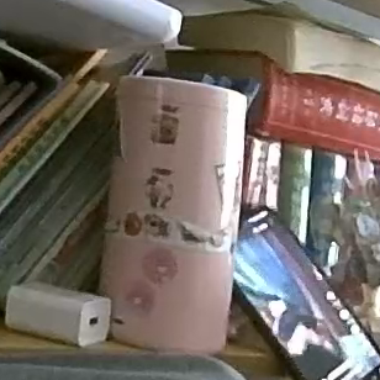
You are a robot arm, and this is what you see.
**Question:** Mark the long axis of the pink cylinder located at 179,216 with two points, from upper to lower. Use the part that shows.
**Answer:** 193,82 and 158,350

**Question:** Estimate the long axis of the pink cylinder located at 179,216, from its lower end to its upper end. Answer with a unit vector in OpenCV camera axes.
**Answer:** x=0.16, y=-0.99, z=0.01

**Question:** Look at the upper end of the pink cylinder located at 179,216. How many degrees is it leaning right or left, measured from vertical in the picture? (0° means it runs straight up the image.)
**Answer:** right by 7 deg

